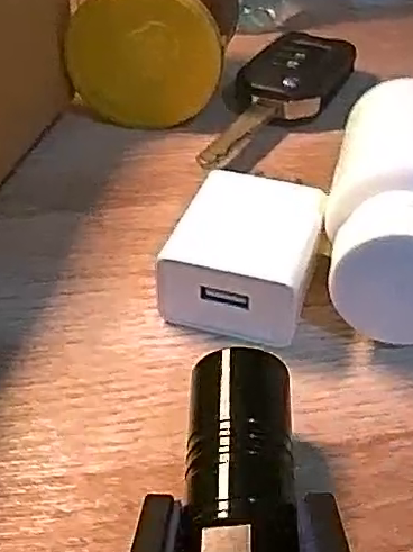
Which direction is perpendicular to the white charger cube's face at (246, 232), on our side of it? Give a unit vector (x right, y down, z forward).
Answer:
x=0.00, y=-0.75, z=-0.67
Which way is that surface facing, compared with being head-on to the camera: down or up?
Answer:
up
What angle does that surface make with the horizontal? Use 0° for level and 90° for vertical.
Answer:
1 degree
